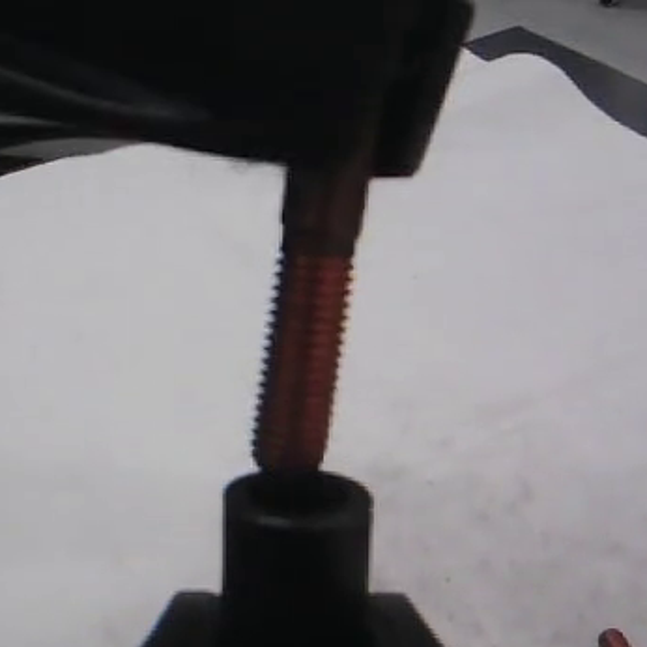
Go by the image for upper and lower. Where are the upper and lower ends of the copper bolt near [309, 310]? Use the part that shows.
[329, 139] and [289, 474]

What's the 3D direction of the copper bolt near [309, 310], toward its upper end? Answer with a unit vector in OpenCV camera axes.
x=0.12, y=-0.98, z=-0.18

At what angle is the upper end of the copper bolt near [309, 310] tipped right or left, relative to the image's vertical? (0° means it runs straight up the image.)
7 deg right.

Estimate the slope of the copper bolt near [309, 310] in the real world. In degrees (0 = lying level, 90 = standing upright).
62 deg.

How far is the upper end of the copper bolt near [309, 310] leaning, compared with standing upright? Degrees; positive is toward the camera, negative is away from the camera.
-26

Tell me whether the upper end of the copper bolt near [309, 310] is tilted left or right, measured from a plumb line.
Right.

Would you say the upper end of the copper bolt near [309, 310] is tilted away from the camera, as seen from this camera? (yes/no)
No.

